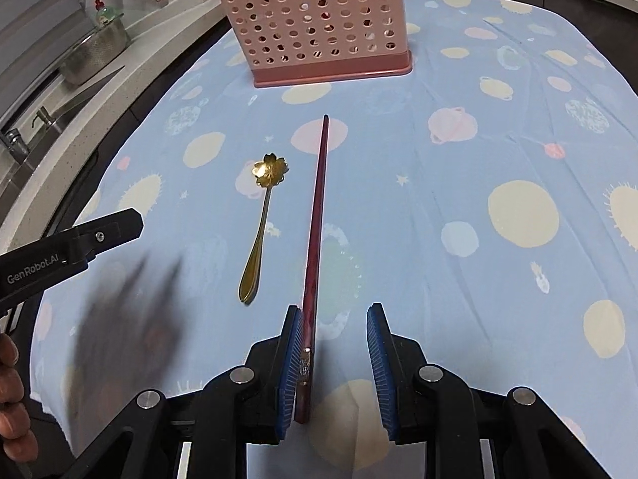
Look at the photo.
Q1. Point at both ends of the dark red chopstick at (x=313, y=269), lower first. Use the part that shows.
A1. (x=302, y=423) and (x=326, y=114)

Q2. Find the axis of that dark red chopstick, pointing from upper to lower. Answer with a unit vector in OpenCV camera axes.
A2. [-0.06, 0.84, -0.54]

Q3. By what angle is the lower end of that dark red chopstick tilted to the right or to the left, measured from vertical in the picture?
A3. Left by 4°.

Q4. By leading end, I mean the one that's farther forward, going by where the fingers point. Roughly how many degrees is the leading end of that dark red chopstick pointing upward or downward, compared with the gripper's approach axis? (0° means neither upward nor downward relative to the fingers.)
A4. Up by 42°.

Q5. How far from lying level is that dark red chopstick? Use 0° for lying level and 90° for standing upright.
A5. 1°.

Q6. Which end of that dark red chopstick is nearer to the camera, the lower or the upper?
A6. Lower.

